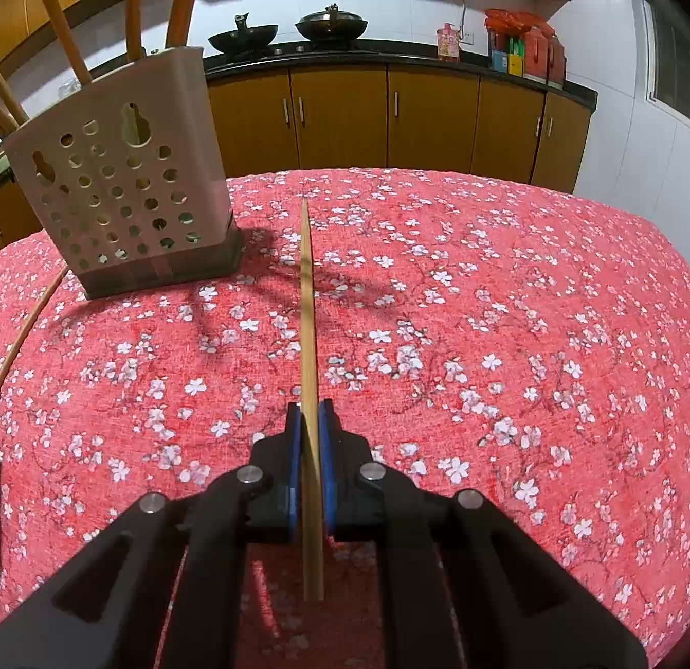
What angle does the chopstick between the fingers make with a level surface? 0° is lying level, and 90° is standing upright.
1 deg
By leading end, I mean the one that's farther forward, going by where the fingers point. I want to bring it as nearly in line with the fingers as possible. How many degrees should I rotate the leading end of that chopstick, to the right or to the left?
Turn it 1 deg right
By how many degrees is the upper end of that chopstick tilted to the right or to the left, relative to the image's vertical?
1 deg left
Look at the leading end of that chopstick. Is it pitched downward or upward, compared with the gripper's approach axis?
Up
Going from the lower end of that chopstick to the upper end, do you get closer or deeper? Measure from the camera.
Deeper
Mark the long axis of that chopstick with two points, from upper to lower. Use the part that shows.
column 305, row 198 and column 314, row 600
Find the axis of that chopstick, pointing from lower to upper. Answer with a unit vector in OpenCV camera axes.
[-0.09, -0.76, 0.65]
